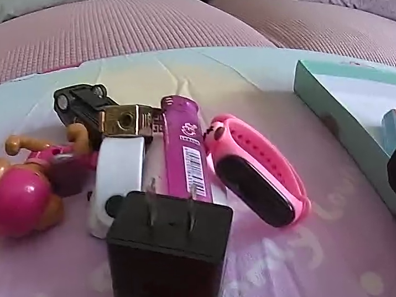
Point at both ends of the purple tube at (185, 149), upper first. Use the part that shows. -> (181, 94) and (189, 204)
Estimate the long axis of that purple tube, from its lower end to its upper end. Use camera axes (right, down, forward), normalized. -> [-0.06, -0.68, 0.73]
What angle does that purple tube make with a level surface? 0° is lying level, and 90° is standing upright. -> 8°
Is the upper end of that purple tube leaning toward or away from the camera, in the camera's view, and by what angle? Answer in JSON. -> {"direction": "away", "degrees": 49}
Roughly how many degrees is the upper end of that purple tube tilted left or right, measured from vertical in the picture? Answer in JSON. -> {"direction": "left", "degrees": 4}
